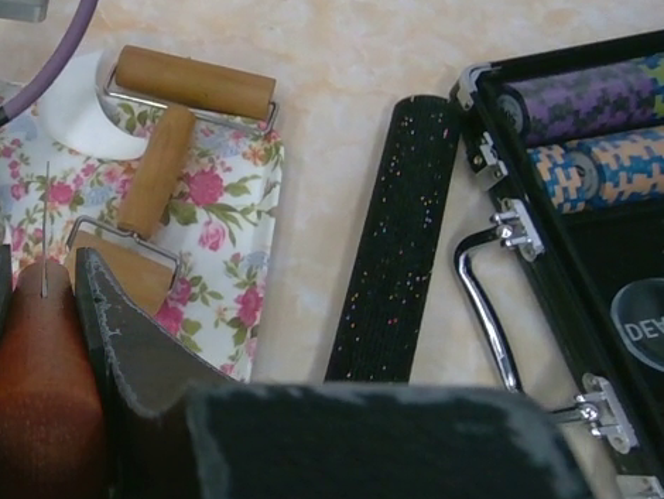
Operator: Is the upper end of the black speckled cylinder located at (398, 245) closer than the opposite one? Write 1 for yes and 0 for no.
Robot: 0
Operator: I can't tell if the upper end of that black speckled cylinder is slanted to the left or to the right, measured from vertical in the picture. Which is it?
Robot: right
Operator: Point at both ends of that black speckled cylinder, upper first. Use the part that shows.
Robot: (431, 96) and (364, 393)
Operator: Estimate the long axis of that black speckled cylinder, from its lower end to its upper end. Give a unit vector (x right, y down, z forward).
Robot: [0.24, -0.90, 0.37]
